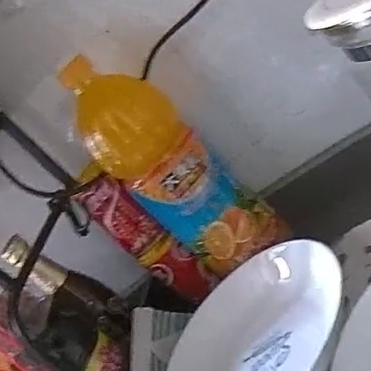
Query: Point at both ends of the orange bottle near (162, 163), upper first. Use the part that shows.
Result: (69, 61) and (260, 264)
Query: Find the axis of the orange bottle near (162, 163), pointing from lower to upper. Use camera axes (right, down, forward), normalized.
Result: x=-0.69, y=-0.70, z=-0.18
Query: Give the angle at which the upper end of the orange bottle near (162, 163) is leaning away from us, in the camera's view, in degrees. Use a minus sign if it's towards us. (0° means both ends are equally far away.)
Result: -8
